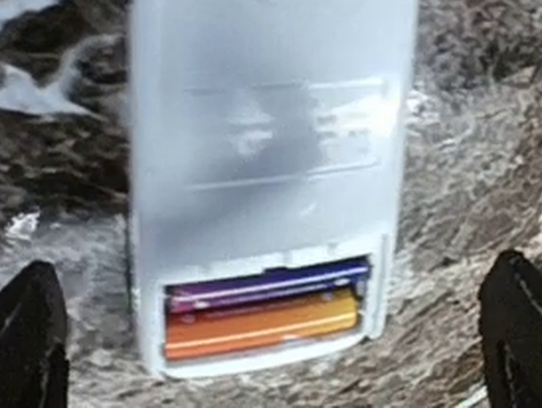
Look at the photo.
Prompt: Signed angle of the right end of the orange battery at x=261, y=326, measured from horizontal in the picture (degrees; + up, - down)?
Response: 10

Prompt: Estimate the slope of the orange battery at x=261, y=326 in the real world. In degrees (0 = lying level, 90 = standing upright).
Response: 2°

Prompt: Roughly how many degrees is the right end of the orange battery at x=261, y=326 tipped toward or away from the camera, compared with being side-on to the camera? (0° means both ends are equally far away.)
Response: 19° away

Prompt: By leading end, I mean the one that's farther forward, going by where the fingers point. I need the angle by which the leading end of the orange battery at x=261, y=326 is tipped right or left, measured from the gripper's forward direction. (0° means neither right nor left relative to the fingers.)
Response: 70° right

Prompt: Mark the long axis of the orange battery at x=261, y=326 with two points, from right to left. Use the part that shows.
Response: x=358, y=306 and x=162, y=341

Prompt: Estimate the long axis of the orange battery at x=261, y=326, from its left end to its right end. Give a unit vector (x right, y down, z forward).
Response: (0.92, -0.12, 0.37)

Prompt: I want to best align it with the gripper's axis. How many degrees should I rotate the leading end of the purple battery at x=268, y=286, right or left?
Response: turn it 72° left

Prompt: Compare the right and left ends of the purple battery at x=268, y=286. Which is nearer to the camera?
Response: left

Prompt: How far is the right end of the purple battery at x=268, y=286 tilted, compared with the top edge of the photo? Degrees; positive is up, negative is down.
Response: 9

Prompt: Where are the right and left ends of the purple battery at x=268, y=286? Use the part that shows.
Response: x=369, y=268 and x=167, y=300

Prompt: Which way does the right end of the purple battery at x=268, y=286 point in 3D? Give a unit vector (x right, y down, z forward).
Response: (0.93, -0.12, 0.33)

